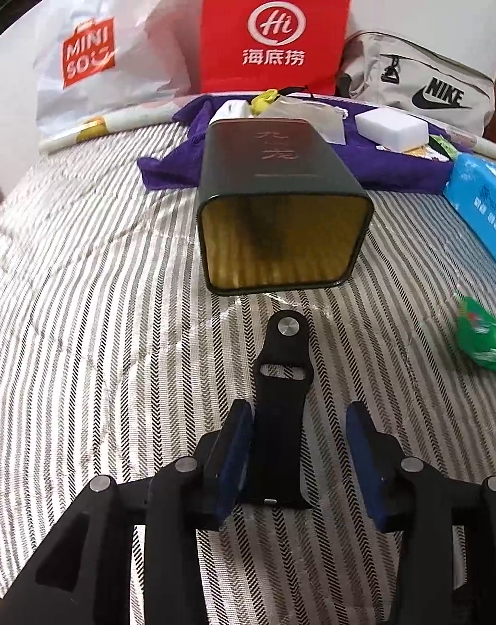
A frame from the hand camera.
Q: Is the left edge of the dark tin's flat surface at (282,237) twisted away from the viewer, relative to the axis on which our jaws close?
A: nope
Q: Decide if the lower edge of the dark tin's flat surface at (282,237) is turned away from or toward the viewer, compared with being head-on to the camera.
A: away from the viewer
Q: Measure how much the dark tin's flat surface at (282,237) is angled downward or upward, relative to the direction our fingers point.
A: 43° downward
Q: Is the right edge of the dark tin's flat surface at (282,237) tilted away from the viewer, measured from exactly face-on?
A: yep
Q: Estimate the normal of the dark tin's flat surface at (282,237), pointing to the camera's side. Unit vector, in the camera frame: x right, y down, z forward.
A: [0.11, 0.80, -0.59]
